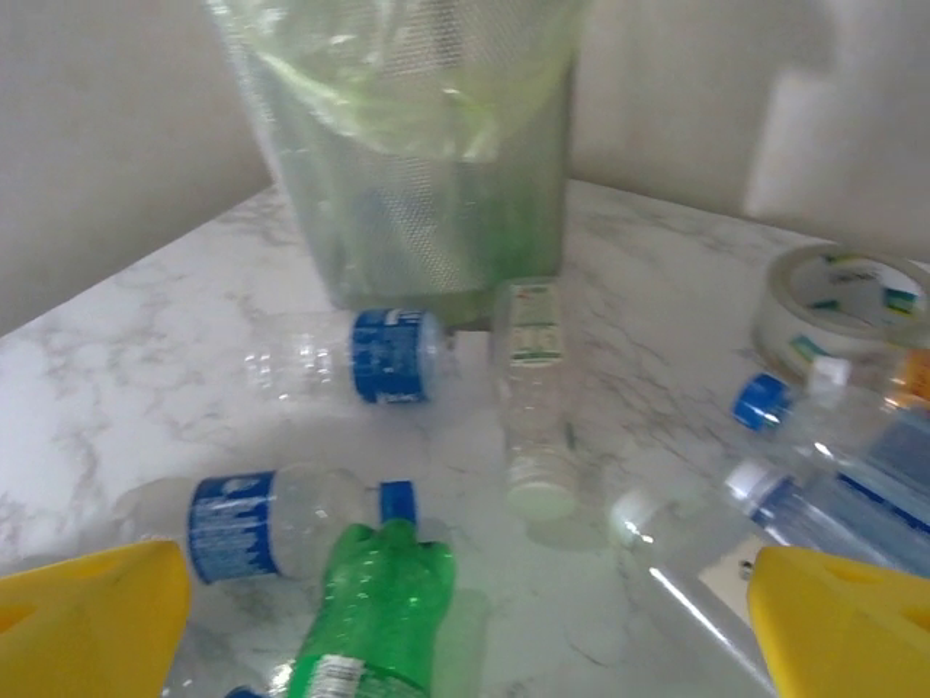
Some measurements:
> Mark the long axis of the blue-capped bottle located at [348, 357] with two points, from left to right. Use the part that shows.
[246, 358] and [445, 357]
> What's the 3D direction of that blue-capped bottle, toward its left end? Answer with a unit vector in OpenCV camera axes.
(-0.98, 0.01, 0.20)
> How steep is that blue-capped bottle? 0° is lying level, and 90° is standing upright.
2°.
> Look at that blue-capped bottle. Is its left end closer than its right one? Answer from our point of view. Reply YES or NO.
NO
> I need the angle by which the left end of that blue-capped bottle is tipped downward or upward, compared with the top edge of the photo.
0°.
